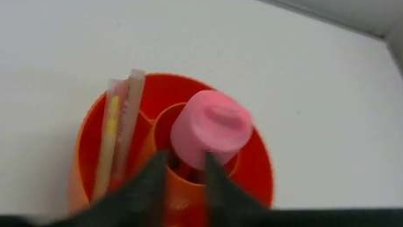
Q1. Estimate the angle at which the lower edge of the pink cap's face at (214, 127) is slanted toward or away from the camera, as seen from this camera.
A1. Toward by 9°

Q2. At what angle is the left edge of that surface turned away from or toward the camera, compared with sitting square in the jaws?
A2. Toward by 14°

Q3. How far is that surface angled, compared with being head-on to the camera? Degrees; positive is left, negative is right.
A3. -17

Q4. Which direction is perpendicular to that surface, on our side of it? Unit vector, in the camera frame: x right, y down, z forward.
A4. (0.24, -0.19, -0.95)

